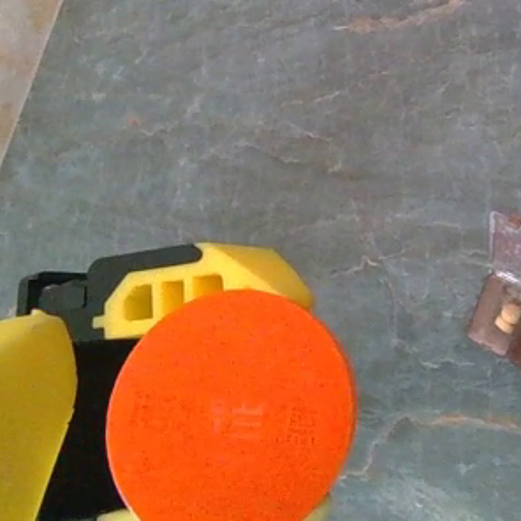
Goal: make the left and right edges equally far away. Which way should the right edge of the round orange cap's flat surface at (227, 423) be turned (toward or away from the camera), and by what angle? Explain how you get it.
Normal (right, down, forward): (-0.11, -0.20, -0.97)
Result: Turn it 8° away from the camera.
